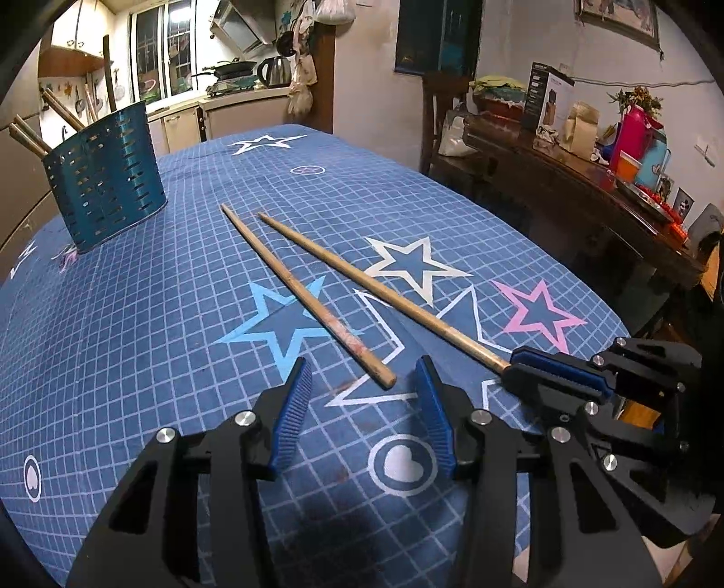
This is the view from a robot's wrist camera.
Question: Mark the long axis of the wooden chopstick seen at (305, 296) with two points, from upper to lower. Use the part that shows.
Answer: (221, 204) and (393, 384)

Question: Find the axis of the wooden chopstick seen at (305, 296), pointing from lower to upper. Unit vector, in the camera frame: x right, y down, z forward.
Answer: (-0.65, -0.55, 0.53)

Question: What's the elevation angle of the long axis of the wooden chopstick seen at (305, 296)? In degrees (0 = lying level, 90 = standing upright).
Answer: 0°

